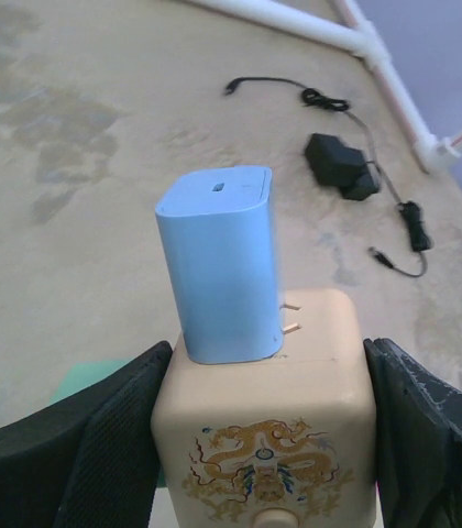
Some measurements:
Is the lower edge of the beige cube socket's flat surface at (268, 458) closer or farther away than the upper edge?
Farther away
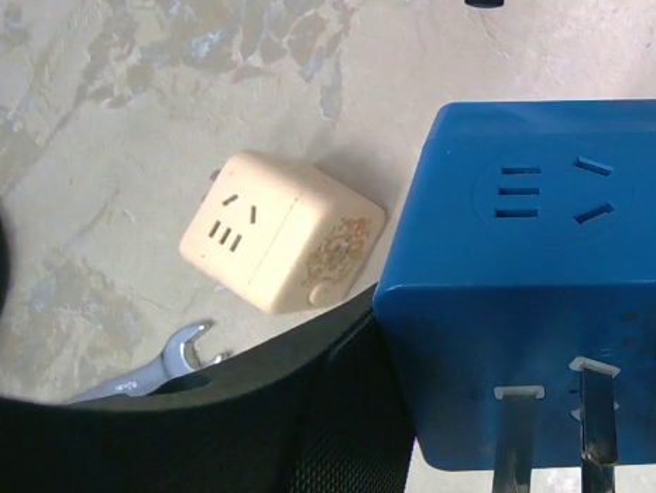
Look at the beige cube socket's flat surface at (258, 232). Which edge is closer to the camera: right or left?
The right edge
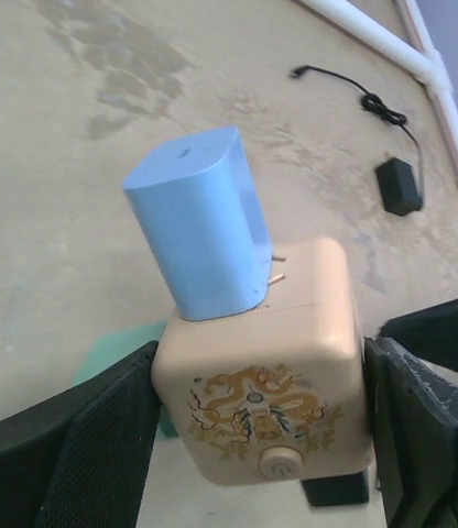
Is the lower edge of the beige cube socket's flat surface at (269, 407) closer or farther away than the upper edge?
Farther away
